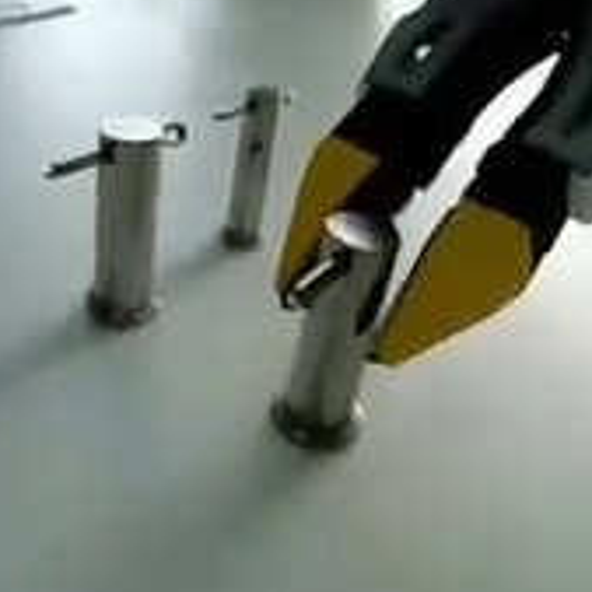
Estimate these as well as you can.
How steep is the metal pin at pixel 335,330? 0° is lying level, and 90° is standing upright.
88°

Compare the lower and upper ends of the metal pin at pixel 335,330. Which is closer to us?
the upper end

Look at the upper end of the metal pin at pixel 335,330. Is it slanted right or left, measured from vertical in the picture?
right

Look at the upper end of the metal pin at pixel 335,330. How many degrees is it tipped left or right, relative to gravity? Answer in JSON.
{"direction": "left", "degrees": 2}

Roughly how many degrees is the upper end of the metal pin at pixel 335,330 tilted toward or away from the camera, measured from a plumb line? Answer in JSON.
{"direction": "toward", "degrees": 1}

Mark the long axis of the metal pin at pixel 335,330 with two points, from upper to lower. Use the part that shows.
360,213 and 310,447

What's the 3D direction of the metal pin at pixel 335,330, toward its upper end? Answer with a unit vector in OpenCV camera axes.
[0.14, -0.82, -0.56]

